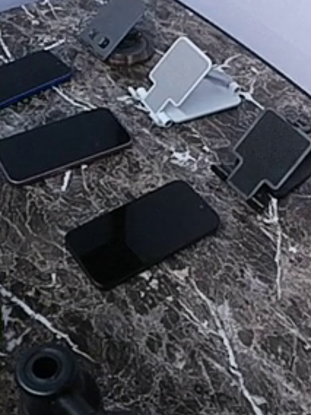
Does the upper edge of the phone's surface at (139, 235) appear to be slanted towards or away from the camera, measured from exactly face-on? Away.
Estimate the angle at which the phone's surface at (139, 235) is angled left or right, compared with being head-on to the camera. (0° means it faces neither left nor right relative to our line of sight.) Right by 8 deg.
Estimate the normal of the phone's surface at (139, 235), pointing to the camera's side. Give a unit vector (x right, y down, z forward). [0.14, -0.62, -0.77]
